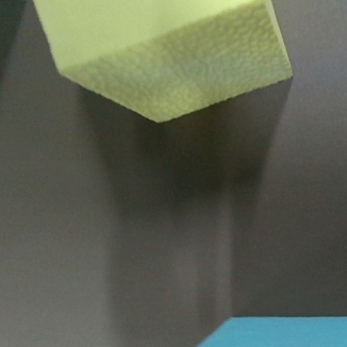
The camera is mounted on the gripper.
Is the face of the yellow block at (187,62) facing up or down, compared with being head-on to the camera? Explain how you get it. Normal (right, down, forward): (0.26, 0.94, -0.24)
Result: Down.
